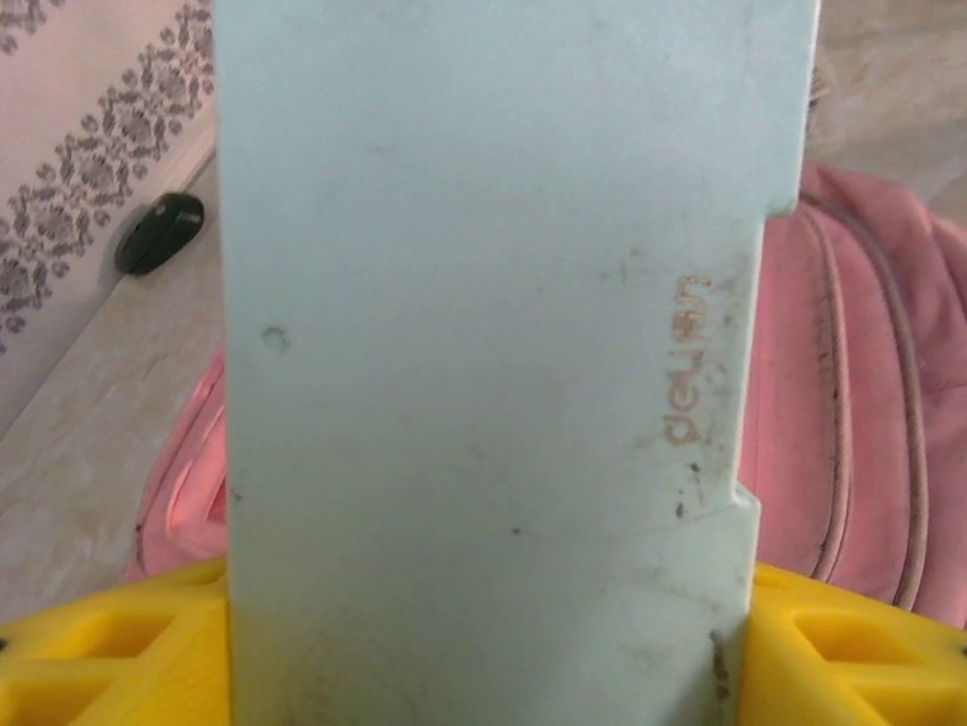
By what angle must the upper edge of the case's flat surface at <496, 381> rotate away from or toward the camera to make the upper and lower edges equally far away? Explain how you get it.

Normal (right, down, forward): [-0.02, 0.10, -0.99]
Result: Turn it away from the camera by 8 deg.

